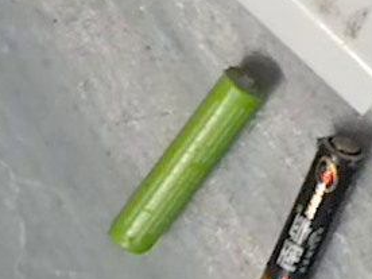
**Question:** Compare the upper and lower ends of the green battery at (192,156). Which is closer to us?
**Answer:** The upper end.

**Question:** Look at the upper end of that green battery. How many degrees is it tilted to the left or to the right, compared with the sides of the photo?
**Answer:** To the right by 38°.

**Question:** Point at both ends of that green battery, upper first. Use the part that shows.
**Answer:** (256,73) and (121,247)

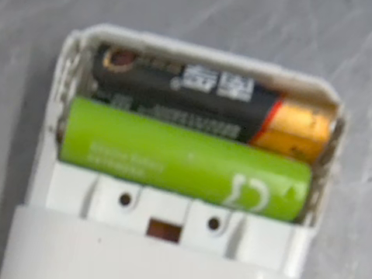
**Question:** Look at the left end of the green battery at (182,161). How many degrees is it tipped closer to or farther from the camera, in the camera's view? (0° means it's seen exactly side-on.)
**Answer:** Closer to the camera by 5°.

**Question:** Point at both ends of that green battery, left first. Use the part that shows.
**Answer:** (65,126) and (307,197)

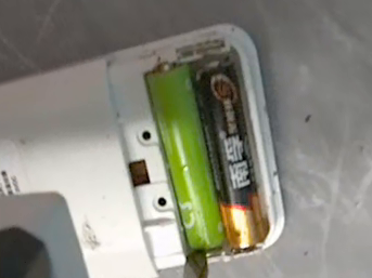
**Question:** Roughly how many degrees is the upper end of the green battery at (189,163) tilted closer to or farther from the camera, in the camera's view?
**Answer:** Closer to the camera by 7°.

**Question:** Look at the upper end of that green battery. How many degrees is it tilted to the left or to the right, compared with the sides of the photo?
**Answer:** To the left by 13°.

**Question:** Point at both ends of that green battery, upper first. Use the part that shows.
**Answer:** (166,67) and (210,253)

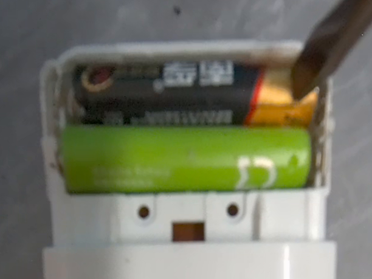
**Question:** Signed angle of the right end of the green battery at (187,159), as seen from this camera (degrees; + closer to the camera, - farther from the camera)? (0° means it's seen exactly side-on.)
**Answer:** 0

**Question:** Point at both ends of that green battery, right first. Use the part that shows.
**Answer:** (311,159) and (60,160)

